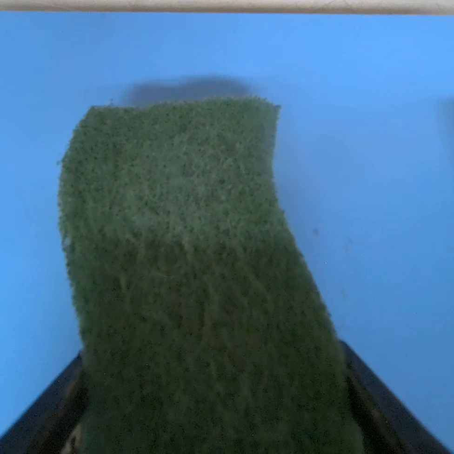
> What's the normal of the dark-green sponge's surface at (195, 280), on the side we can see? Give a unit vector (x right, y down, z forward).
(0.04, -0.21, -0.98)
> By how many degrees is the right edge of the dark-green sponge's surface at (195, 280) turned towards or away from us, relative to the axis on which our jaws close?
1° away
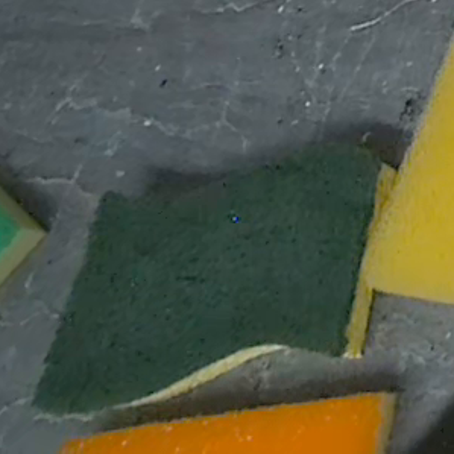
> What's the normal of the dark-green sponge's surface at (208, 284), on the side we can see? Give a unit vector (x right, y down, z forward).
(-0.49, -0.23, -0.84)
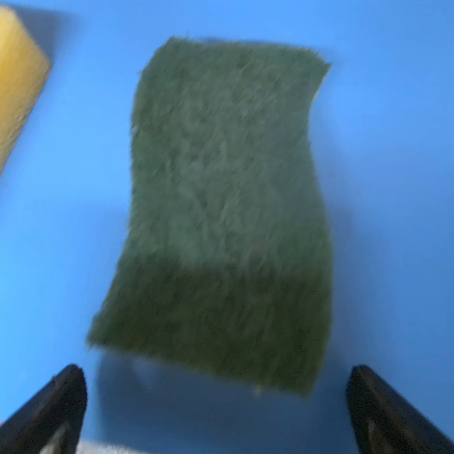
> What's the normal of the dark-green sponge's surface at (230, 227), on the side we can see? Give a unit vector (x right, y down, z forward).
(-0.03, -0.24, -0.97)
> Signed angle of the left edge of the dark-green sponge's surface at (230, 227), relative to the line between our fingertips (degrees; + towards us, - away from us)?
-4
